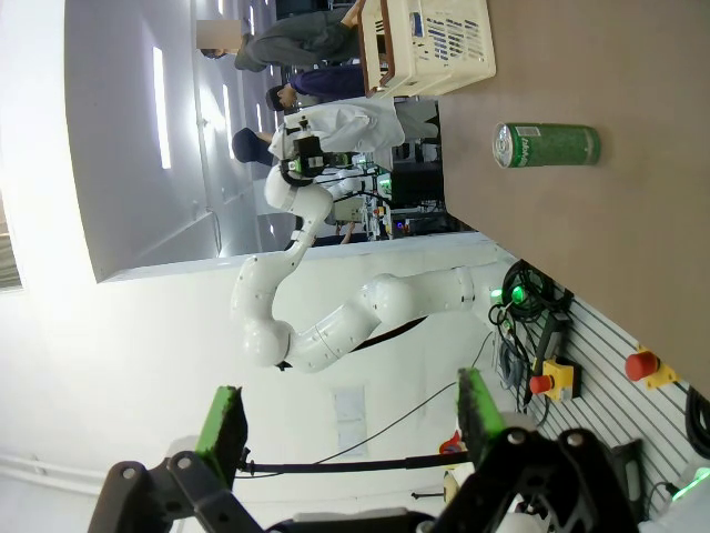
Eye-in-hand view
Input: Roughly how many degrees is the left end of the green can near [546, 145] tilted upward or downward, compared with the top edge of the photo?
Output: 1° up
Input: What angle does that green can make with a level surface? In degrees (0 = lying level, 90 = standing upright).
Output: 88°
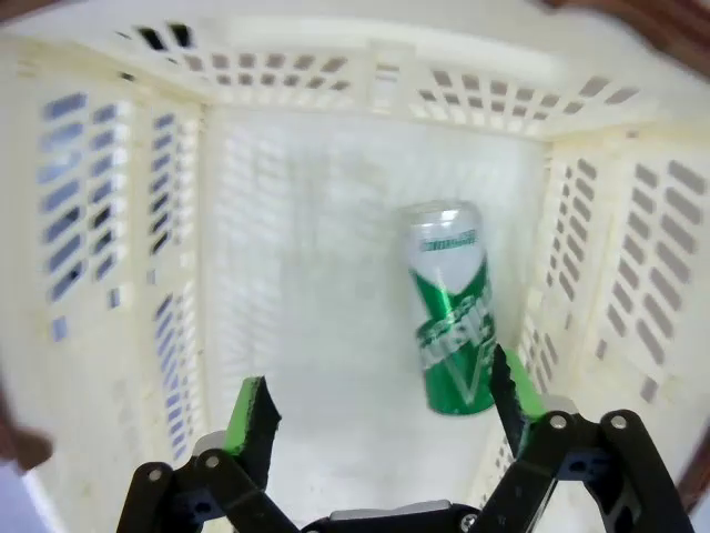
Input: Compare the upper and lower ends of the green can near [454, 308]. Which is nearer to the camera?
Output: upper
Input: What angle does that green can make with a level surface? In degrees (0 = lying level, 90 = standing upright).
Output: 4°
